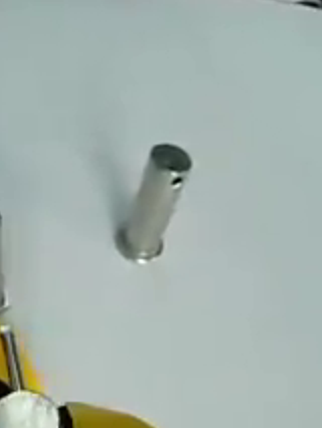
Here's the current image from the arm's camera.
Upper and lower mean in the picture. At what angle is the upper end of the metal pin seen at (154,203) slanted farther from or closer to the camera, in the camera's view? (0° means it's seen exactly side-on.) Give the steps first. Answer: Ends: upper (173,145); lower (133,261)
Axis, lower to upper (right, down, forward): (0.25, -0.67, -0.70)
Result: closer by 44 degrees
